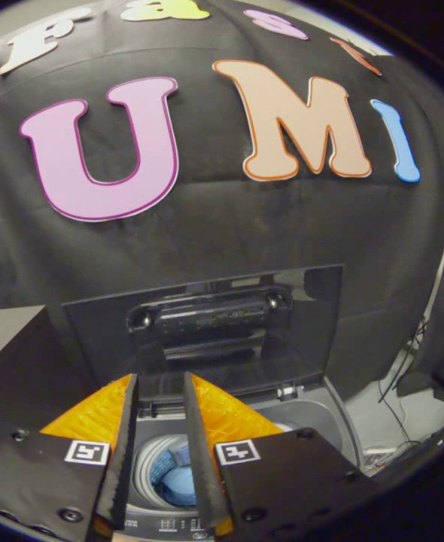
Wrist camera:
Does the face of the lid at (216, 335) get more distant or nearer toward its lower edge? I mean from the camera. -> more distant
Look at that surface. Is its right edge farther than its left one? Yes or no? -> yes
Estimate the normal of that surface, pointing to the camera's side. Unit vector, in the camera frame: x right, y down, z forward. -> (0.16, 0.30, -0.94)
